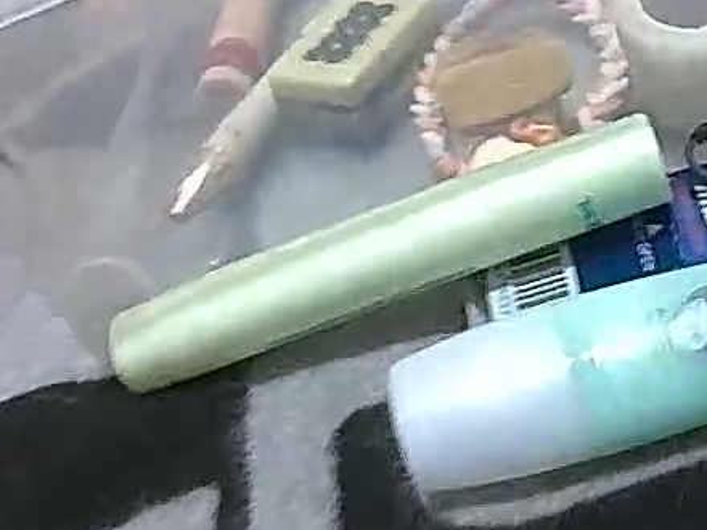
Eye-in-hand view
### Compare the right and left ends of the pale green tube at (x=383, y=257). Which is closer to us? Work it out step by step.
Ends: right (x=663, y=157); left (x=112, y=365)
Axis, left to right (right, down, forward): [0.90, -0.32, -0.30]
Result: Right.

